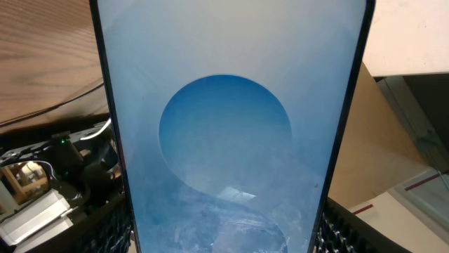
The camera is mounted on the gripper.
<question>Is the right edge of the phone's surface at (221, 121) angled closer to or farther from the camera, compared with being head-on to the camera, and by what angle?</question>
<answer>closer by 3°</answer>
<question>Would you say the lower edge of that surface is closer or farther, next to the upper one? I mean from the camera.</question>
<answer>farther</answer>
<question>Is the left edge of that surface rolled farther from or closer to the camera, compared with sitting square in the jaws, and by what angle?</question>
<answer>farther by 1°</answer>
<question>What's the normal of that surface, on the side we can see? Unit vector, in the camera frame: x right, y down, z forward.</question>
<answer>(-0.03, 0.36, -0.93)</answer>
